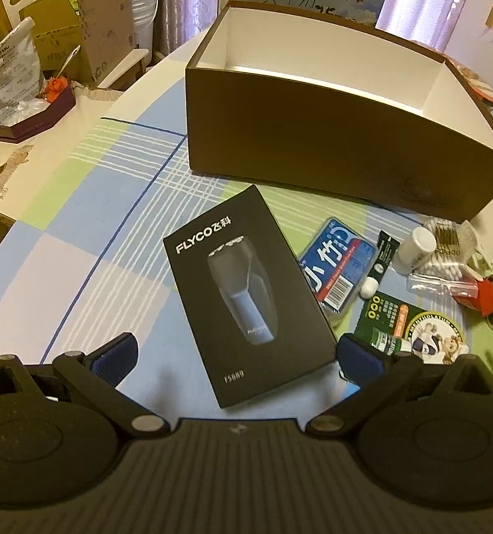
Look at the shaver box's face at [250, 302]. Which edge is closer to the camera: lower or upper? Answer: lower
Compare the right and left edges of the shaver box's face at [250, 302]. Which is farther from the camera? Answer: left
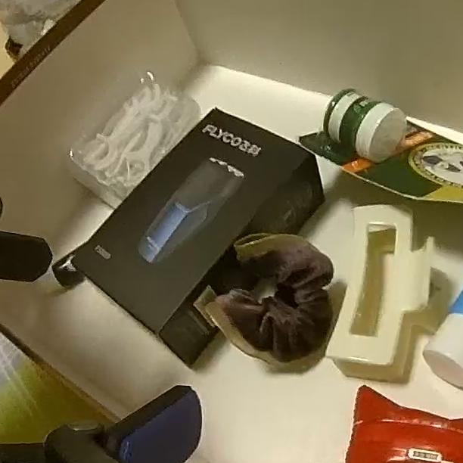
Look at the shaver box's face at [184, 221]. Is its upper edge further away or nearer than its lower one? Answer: further away
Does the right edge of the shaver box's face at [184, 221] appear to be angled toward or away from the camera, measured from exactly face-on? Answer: toward
